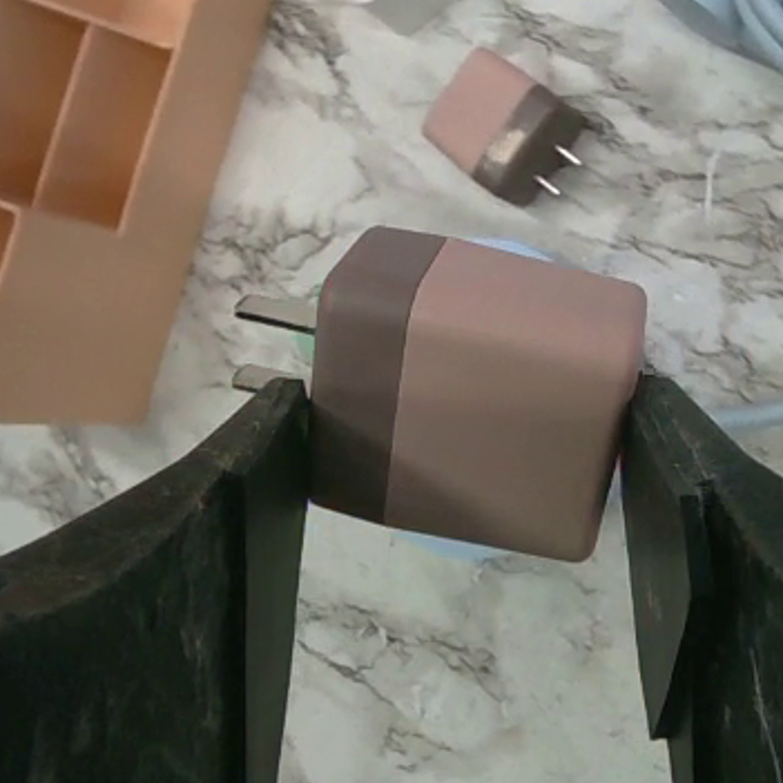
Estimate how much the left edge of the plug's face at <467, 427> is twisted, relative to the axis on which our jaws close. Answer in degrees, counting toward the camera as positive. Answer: -7
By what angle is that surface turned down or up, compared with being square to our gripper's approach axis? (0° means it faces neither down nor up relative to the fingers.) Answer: up by 31 degrees
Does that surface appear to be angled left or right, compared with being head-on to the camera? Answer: left
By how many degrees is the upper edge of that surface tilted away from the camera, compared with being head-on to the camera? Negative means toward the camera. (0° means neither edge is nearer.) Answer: -28
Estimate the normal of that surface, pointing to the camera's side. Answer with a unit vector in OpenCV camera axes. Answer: (-0.23, 0.43, -0.87)
